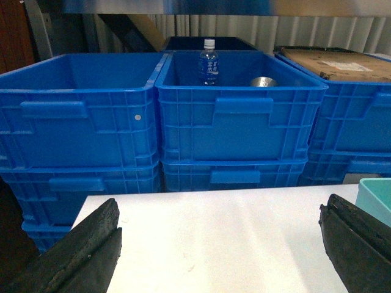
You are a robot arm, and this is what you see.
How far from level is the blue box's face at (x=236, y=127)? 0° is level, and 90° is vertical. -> 87 degrees
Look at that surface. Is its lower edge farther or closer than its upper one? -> farther
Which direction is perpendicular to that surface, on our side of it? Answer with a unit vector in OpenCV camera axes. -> [0.03, 0.52, -0.85]
